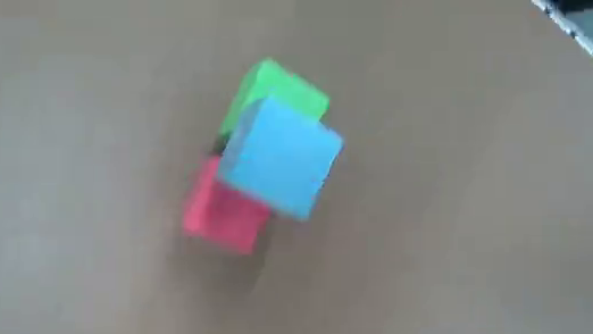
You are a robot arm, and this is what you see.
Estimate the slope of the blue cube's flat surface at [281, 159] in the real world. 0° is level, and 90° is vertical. 4°
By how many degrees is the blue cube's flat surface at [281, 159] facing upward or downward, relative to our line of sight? 4° upward
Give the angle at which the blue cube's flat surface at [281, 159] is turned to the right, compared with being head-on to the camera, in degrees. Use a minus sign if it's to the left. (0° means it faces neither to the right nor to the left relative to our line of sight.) 19
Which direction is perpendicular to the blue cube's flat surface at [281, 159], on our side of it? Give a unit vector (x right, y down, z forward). x=0.36, y=-0.05, z=-0.93
